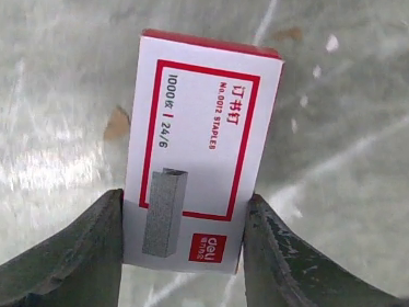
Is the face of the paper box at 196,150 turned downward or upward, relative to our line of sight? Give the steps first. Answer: Normal (right, down, forward): x=0.02, y=0.41, z=-0.91
Result: downward
